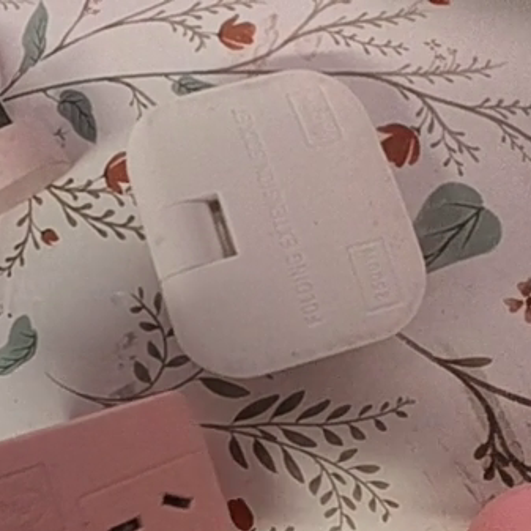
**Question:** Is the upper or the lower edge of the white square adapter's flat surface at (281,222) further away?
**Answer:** Upper.

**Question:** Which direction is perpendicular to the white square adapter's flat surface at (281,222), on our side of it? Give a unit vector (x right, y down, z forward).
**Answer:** x=0.08, y=-0.20, z=-0.98

